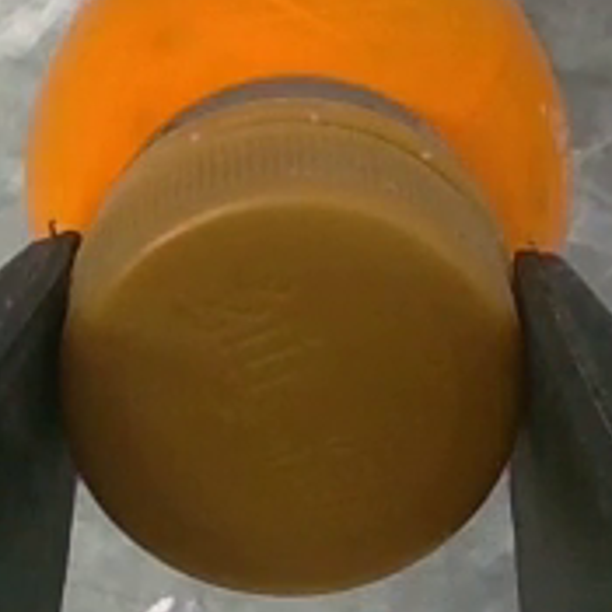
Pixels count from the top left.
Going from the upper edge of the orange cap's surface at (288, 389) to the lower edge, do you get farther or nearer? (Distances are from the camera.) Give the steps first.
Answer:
Normal (right, down, forward): x=0.02, y=0.30, z=-0.95
Result: farther
